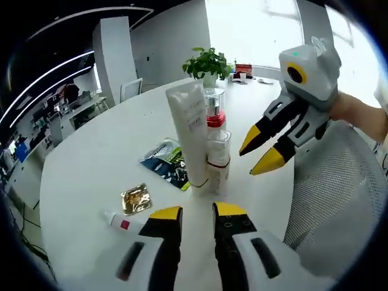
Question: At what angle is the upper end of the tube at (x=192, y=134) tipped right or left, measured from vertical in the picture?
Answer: left by 8°

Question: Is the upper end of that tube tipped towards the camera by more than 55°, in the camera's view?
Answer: no

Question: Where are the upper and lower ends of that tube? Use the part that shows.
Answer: (x=185, y=81) and (x=199, y=187)

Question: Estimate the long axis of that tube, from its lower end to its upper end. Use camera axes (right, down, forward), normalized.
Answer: [-0.11, -0.83, -0.55]

